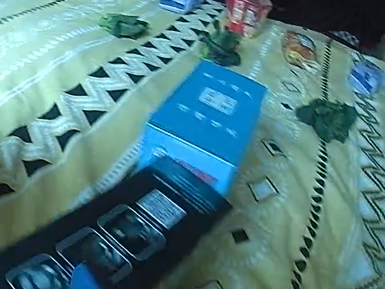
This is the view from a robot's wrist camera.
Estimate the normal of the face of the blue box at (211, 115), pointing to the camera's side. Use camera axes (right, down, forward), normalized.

(0.28, -0.79, -0.54)

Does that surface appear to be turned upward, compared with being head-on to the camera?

Yep

